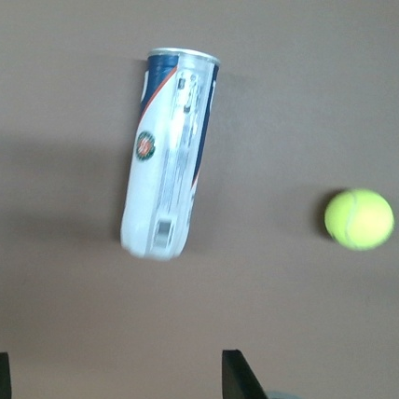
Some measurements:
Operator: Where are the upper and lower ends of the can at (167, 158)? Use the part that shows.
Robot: (184, 48) and (151, 258)
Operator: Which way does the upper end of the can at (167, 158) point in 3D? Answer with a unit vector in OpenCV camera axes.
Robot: (0.17, -0.97, -0.17)
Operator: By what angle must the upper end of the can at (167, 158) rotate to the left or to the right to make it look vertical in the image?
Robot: turn it 9 degrees left
